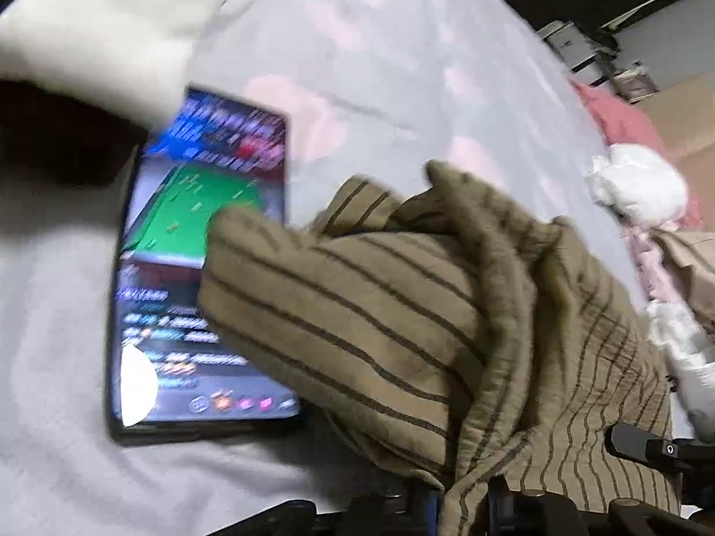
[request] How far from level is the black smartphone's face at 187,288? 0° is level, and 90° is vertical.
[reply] 1 degree.
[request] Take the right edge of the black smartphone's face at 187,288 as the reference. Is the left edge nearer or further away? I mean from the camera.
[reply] Nearer.
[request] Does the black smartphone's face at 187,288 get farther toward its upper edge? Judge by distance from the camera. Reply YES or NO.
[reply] YES
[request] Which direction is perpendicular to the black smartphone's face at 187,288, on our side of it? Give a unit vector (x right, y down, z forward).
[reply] [0.56, -0.47, -0.68]
